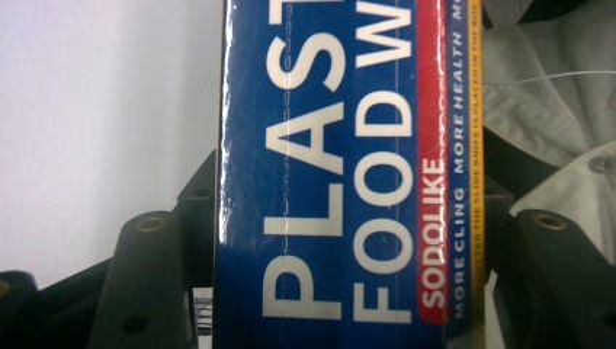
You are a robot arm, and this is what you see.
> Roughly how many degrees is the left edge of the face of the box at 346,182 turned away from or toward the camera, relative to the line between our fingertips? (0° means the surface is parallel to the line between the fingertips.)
Away by 5°
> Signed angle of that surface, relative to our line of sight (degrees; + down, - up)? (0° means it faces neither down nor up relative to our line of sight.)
-4
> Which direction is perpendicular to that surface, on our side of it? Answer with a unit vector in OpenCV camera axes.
[-0.08, -0.09, -0.99]
